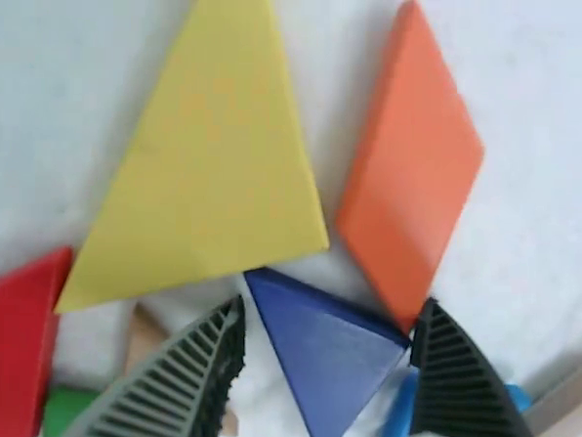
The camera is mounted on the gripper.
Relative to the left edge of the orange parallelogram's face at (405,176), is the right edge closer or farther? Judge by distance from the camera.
farther
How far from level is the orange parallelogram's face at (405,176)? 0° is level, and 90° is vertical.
13 degrees
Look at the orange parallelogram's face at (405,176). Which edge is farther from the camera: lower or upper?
lower
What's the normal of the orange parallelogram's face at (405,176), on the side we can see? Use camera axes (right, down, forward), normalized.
(0.28, 0.31, -0.91)
